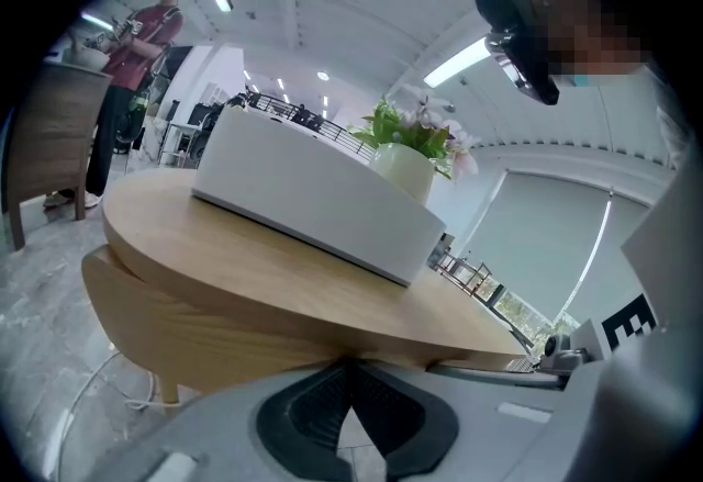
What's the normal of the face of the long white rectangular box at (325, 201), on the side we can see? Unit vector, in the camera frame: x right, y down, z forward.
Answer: (0.16, 0.27, -0.95)
